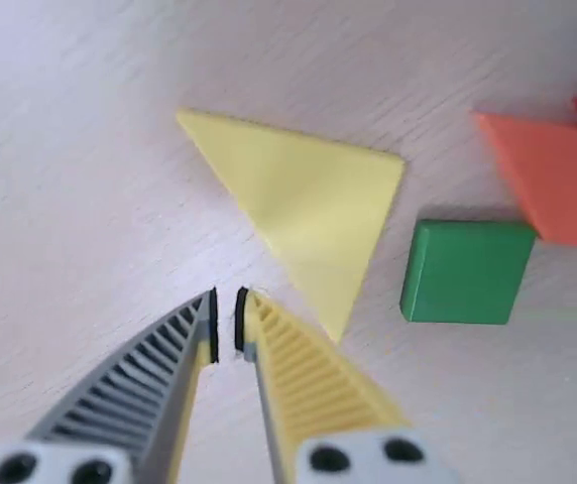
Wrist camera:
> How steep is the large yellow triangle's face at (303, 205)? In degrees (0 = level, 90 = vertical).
1 degree
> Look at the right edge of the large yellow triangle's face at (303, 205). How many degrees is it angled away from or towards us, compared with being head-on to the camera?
6 degrees away
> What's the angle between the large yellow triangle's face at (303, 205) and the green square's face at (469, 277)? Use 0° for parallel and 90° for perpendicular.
3 degrees
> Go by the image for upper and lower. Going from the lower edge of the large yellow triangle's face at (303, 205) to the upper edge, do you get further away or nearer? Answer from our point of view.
nearer
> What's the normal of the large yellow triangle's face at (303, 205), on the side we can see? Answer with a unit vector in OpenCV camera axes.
x=0.07, y=0.45, z=-0.89
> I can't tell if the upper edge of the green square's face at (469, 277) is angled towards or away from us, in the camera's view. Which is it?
towards
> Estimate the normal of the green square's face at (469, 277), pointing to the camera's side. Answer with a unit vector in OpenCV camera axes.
x=0.06, y=0.41, z=-0.91
